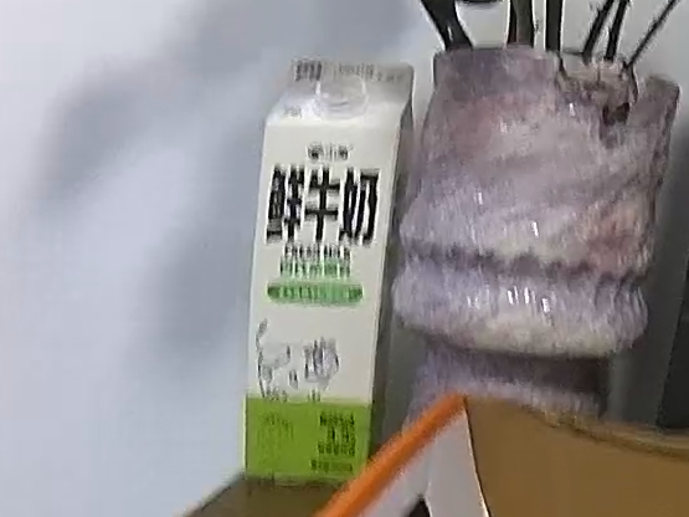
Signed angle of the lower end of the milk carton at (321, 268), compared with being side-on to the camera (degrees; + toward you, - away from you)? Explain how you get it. Ends: lower (308, 479); upper (347, 61)
Axis, upper to lower (right, down, forward): [-0.07, 0.99, 0.10]
Result: -7
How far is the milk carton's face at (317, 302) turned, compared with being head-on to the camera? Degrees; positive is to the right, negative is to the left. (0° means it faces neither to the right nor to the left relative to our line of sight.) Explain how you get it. Normal (right, down, forward): [-0.17, 0.10, -0.98]
Result: -11
